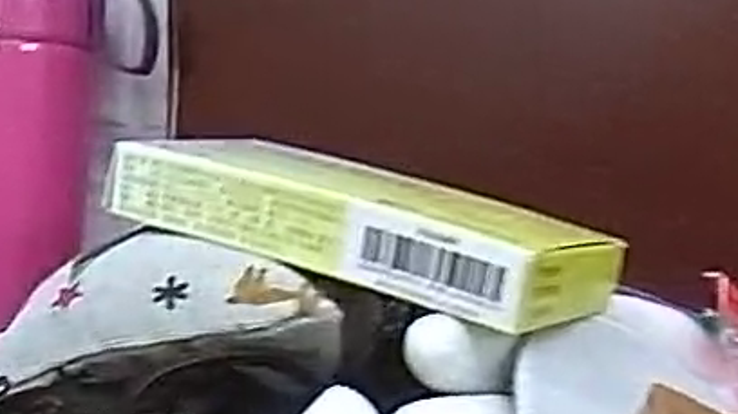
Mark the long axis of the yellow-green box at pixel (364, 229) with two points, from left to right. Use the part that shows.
(110, 171) and (614, 303)
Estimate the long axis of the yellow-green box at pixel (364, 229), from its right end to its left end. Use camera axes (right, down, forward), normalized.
(-0.89, -0.21, 0.41)
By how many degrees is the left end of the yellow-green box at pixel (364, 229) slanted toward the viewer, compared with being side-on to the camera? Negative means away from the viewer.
-25
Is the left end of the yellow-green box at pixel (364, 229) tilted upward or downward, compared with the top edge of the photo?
Up
